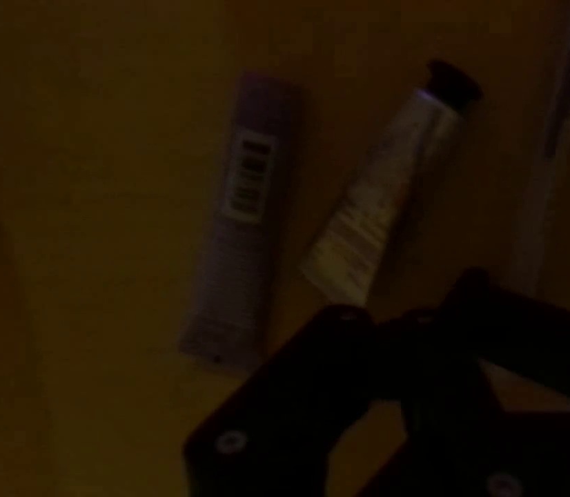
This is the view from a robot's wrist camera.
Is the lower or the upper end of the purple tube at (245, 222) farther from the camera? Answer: the lower end
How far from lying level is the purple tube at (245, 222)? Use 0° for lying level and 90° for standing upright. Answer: 6°
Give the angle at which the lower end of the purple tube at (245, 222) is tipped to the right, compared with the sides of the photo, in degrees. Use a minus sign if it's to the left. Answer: -11
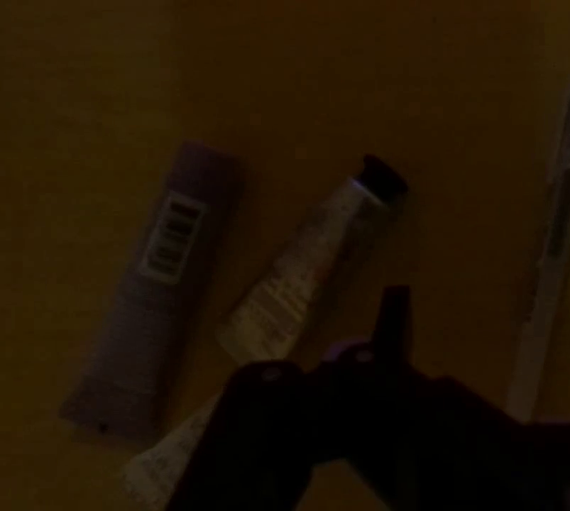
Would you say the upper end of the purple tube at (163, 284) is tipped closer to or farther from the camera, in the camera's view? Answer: closer to the camera
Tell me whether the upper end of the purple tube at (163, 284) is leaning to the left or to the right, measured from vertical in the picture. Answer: to the right
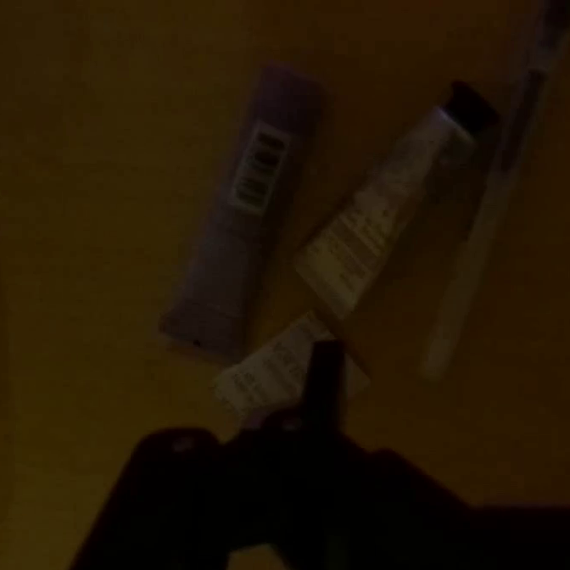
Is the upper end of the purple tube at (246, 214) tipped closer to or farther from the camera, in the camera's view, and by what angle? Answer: 20° closer to the camera
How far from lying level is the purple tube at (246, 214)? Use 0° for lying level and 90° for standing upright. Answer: 7°
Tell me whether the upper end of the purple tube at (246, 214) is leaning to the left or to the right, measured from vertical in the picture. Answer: to the right
